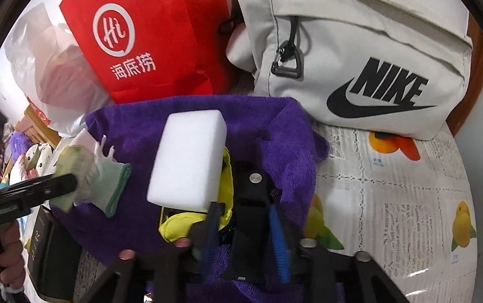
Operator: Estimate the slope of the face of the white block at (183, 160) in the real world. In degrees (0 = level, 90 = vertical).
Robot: 10 deg
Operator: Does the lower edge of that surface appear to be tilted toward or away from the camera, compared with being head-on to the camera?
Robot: toward
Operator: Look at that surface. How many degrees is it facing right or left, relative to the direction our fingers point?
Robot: 12 deg left
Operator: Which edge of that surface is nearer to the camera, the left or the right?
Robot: right
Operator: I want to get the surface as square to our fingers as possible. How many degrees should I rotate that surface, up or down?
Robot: turn it 38 deg down
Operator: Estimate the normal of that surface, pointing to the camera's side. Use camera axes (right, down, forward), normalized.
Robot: (-0.18, -0.43, -0.88)
